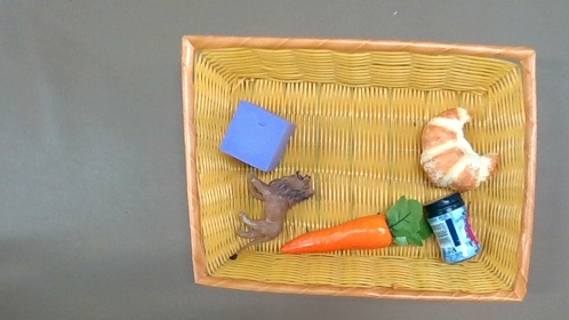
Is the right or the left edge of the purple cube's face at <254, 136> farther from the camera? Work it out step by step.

Normal (right, down, forward): (-0.16, 0.01, -0.99)
Result: The left edge.

